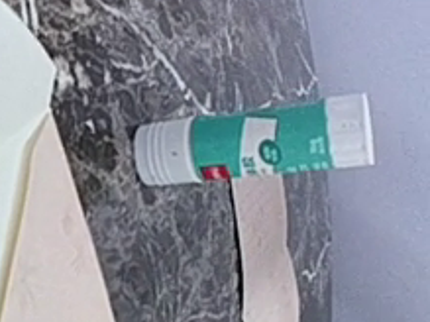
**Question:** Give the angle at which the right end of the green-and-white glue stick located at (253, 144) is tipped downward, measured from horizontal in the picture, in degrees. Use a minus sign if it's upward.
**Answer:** -7

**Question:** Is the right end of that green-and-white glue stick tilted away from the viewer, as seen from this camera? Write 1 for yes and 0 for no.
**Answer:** 0

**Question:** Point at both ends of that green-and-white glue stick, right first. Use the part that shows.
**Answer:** (371, 130) and (136, 157)

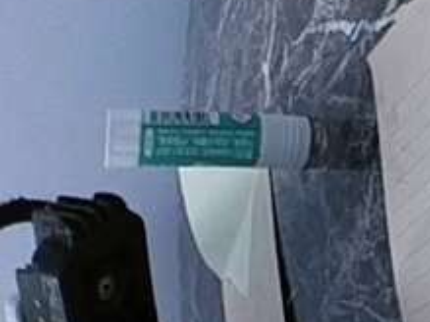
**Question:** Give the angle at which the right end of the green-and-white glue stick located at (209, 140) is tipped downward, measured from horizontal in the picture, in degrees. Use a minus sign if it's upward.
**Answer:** 2

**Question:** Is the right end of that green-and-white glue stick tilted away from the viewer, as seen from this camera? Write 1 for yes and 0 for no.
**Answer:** 1

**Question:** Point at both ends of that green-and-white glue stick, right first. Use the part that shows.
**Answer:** (310, 144) and (107, 139)

